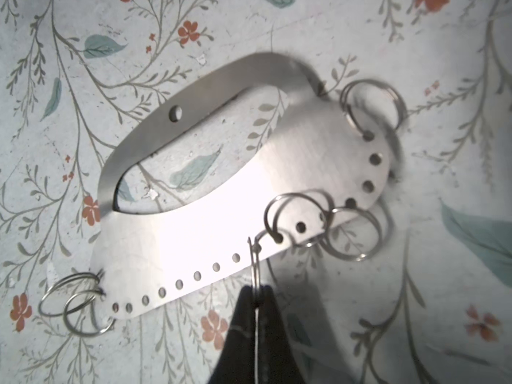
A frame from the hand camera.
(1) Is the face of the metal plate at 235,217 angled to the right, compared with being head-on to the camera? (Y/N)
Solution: N
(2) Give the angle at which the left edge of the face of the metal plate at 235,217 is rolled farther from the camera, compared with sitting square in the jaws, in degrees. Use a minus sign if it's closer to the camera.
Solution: 20
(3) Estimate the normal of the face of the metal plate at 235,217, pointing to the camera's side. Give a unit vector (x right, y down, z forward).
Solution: [-0.34, -0.01, -0.94]
